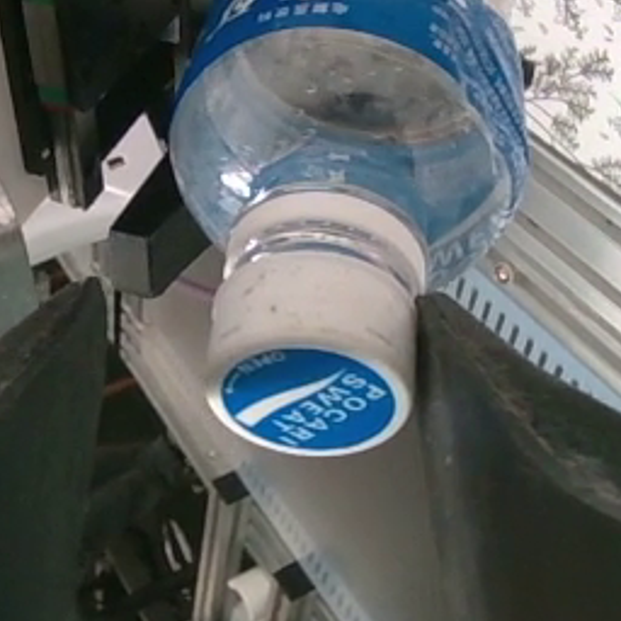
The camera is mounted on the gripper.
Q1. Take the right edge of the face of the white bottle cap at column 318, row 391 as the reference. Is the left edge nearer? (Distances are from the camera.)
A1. no

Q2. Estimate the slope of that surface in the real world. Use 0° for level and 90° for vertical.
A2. 49°

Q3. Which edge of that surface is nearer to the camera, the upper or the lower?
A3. upper

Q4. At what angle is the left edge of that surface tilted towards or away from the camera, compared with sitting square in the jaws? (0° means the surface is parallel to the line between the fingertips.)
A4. away by 9°

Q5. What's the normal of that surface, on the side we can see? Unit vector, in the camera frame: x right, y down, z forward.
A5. (-0.13, 0.70, -0.71)

